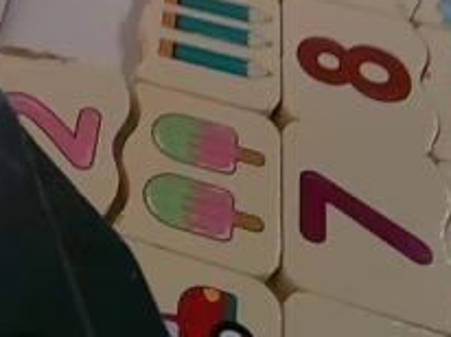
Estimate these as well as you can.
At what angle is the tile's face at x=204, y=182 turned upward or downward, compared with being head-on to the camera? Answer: 35° upward.
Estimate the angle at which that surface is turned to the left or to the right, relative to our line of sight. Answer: 21° to the right.
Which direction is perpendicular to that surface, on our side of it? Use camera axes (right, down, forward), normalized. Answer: [0.31, -0.55, -0.77]
